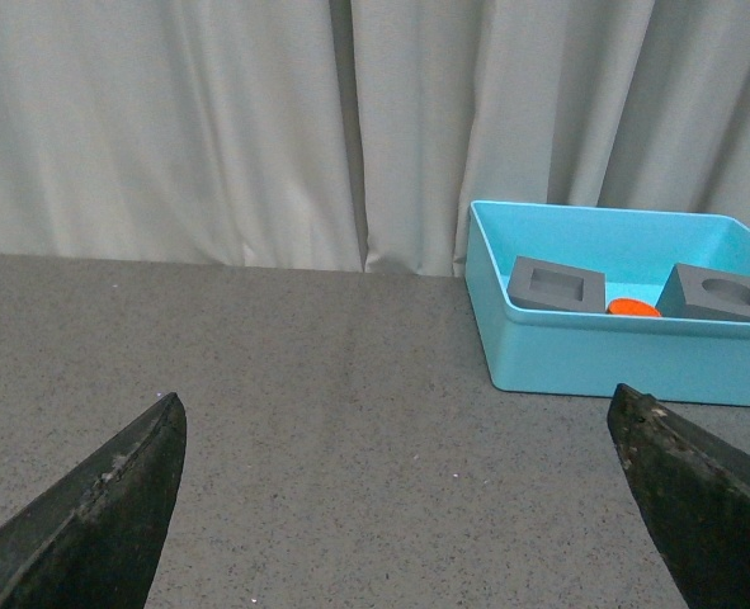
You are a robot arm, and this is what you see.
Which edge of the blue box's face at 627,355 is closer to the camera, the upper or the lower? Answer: Upper.
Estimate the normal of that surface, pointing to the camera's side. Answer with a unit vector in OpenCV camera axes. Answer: [-0.01, 0.64, -0.77]
